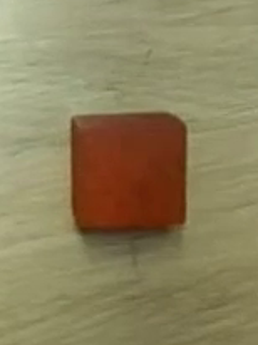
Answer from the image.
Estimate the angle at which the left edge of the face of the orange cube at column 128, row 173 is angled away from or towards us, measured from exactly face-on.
8° towards
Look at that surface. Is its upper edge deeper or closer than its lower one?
Closer
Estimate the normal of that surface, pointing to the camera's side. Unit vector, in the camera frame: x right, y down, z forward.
(0.13, 0.15, -0.98)
